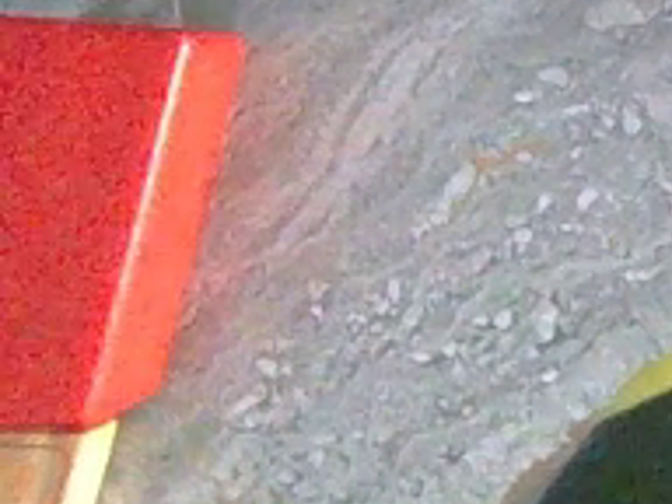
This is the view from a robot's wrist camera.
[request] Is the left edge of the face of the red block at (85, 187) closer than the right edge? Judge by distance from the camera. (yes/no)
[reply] no
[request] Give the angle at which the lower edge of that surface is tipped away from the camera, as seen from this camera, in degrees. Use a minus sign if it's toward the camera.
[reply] 2
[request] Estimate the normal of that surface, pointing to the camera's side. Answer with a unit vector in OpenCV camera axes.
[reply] [-0.18, 0.09, -0.98]
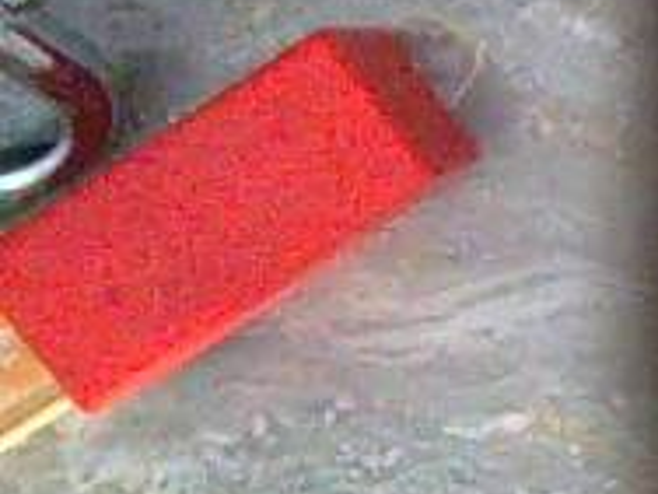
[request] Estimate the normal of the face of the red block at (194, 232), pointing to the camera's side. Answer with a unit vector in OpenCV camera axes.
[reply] [-0.33, 0.17, -0.93]
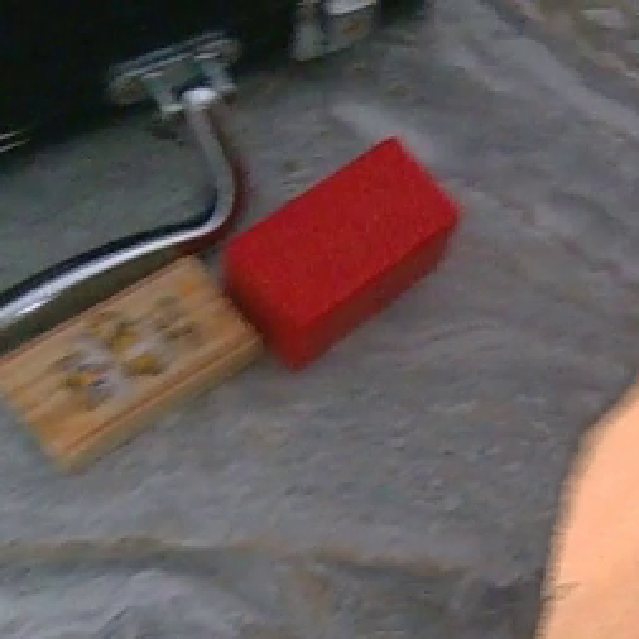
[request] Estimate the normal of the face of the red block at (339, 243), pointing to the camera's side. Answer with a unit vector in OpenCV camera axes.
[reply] [0.14, -0.41, -0.90]
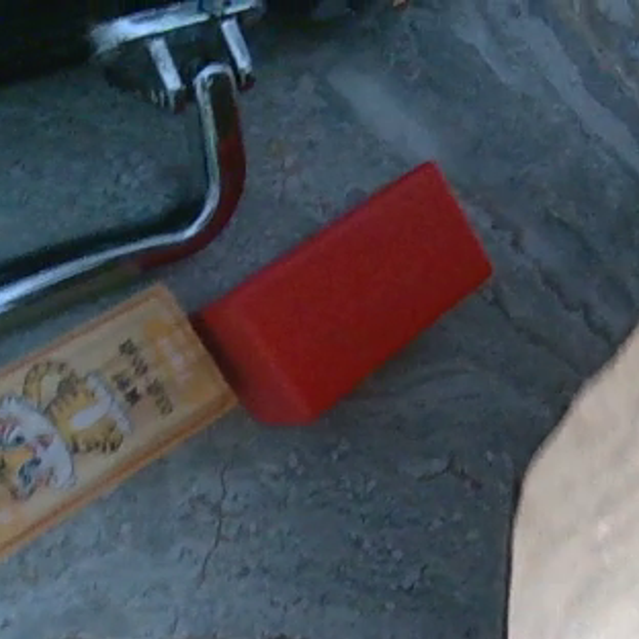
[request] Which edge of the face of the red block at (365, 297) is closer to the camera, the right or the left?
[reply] left
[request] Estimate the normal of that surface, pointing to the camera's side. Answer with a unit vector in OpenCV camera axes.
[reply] [0.45, -0.13, -0.88]
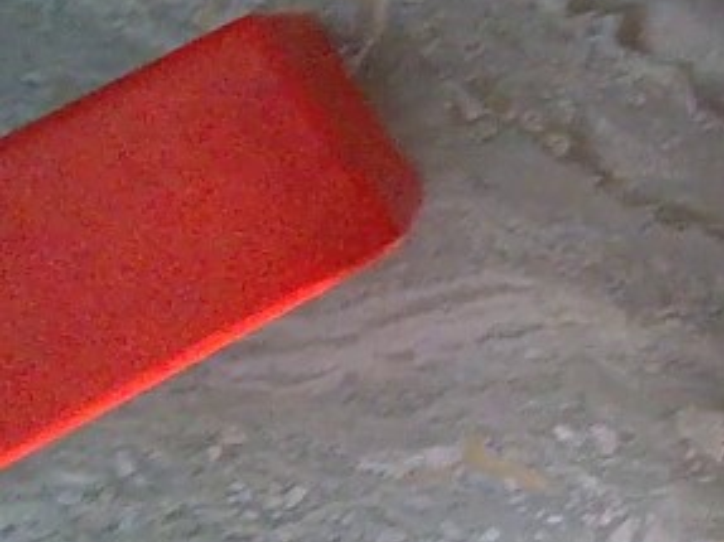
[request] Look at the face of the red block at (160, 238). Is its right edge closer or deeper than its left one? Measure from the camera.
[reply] closer
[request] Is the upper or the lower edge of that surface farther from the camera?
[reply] lower
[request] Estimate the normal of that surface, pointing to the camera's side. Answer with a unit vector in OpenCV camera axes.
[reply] [-0.09, 0.28, -0.96]
